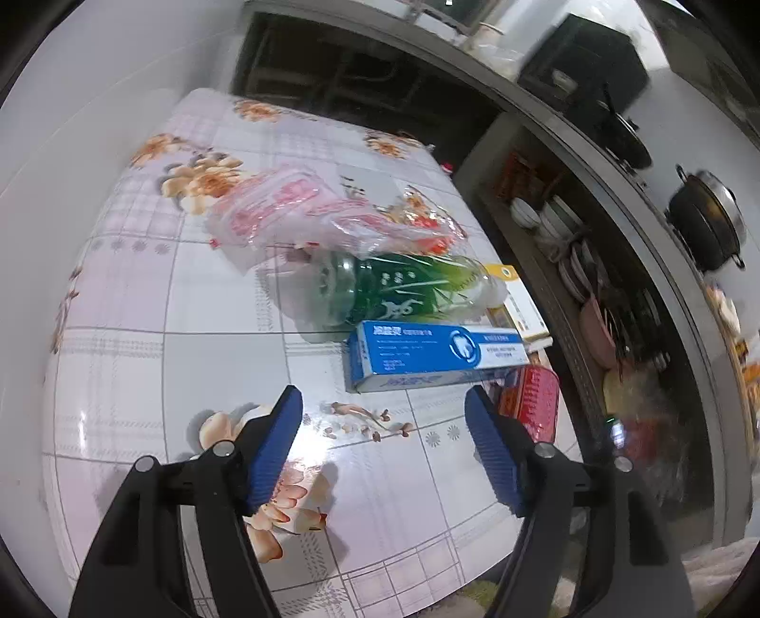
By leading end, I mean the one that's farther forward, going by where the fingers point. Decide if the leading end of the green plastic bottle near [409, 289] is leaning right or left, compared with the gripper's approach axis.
right
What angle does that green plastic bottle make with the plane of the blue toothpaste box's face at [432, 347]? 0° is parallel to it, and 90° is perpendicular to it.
0 degrees
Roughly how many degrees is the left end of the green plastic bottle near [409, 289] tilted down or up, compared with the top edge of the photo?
0 degrees
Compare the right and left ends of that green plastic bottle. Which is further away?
right
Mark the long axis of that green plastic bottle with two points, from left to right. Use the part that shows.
[311, 290] and [506, 291]
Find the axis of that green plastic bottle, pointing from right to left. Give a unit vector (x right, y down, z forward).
(-0.85, 0.04, -0.52)
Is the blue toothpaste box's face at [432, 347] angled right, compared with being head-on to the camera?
yes
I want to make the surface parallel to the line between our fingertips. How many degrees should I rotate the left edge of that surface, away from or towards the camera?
turn it away from the camera by 24 degrees
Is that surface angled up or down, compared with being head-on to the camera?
up
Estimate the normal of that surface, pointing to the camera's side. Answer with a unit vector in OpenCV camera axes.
(0.43, -0.51, -0.74)
